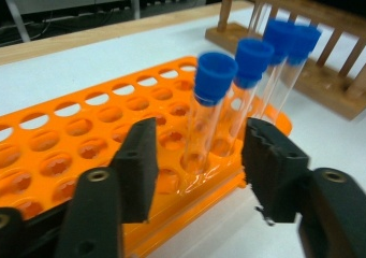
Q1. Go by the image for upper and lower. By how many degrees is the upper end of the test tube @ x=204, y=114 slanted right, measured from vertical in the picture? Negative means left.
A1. 13

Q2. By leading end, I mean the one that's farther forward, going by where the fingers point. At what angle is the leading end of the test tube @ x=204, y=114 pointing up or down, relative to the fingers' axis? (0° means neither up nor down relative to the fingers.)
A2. Down by 59 deg.

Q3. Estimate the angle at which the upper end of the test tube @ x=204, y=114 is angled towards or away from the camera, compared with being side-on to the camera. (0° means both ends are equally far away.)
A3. Towards by 47 deg.

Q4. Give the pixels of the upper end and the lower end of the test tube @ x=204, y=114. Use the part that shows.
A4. x=218, y=53 and x=190, y=172

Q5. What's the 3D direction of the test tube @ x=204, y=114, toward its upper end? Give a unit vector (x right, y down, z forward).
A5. (0.10, -0.67, -0.74)

